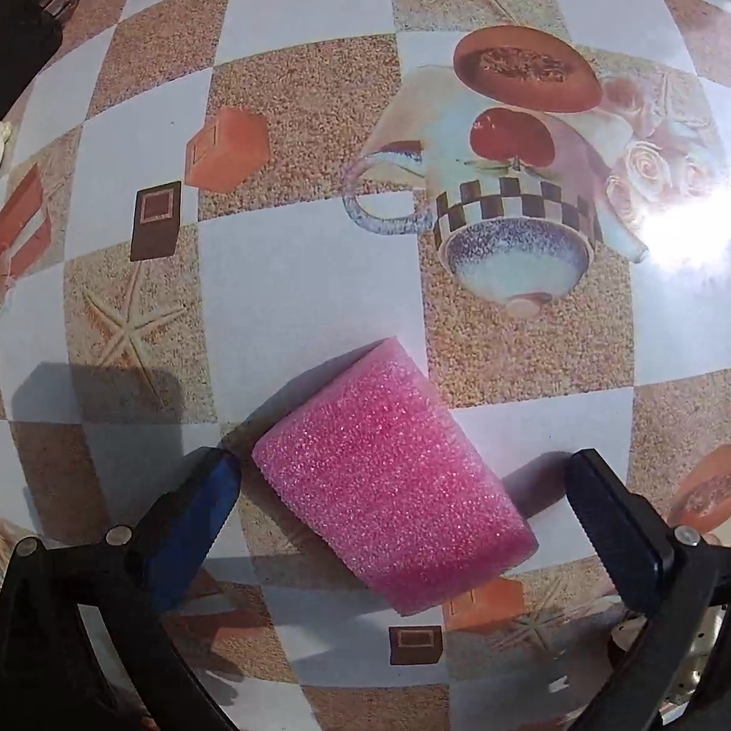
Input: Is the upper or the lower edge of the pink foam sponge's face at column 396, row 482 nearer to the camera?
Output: upper
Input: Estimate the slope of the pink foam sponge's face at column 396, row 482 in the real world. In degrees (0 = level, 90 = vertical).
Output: 4°
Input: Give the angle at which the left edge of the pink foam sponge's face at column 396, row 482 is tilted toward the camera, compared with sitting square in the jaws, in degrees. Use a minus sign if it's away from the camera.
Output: -3
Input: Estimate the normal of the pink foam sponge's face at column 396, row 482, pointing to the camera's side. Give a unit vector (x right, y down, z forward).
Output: [-0.13, 0.19, -0.97]
